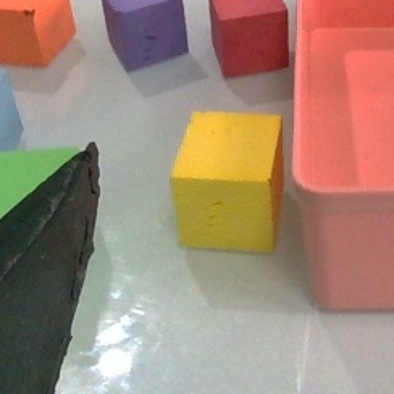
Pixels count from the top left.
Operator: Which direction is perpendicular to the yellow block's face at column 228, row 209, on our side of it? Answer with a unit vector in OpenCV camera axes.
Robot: (-0.23, 0.73, -0.64)
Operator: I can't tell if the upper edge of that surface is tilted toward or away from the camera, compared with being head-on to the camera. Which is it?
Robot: toward
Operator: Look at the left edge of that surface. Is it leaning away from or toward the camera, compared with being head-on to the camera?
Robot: away
